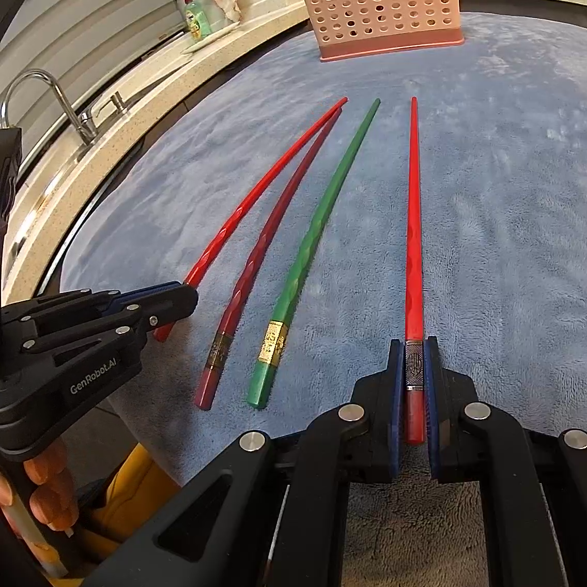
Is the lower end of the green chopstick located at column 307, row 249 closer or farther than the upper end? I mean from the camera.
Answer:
Closer.
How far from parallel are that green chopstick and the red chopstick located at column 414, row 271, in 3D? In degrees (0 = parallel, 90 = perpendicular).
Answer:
9°.
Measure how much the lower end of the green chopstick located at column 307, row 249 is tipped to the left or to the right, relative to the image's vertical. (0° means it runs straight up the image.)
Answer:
Left by 22°.
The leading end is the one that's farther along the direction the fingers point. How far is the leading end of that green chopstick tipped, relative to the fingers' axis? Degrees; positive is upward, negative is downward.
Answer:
42
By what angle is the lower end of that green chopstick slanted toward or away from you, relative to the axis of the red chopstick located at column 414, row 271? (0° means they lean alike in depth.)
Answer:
Away by 6°.
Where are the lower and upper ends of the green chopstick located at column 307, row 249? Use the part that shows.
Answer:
column 254, row 407 and column 379, row 99
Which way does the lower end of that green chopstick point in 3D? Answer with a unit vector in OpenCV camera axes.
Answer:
(-0.33, 0.86, -0.38)
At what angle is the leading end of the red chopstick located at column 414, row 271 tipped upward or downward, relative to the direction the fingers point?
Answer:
Up by 40°.
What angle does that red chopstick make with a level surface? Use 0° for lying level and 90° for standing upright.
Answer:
2°.
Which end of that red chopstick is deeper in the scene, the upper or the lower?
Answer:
Upper.
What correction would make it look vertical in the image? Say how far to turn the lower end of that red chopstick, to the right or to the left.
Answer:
0°.
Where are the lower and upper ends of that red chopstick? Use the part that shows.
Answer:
column 414, row 444 and column 414, row 97
